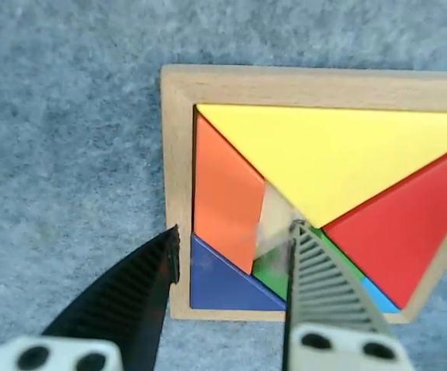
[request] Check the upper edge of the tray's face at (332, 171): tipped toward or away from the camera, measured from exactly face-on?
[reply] toward
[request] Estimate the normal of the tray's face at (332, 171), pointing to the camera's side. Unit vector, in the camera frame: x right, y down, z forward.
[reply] x=0.04, y=0.57, z=-0.82
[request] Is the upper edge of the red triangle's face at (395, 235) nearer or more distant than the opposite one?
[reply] nearer
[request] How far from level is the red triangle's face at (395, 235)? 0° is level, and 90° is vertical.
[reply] 1°
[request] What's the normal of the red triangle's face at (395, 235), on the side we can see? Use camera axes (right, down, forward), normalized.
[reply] x=0.07, y=0.56, z=-0.82
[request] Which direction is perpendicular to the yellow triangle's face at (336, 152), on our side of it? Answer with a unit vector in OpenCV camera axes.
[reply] x=0.05, y=0.56, z=-0.83
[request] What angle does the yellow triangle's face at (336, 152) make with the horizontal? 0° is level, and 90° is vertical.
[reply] 0°
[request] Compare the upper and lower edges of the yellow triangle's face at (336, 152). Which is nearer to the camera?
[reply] upper
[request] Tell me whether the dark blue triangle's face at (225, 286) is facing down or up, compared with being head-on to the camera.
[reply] down
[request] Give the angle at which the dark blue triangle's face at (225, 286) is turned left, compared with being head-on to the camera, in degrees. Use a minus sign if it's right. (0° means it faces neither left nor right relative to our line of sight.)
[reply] -3
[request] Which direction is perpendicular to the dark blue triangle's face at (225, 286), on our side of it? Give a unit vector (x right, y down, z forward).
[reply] x=0.03, y=0.56, z=-0.83
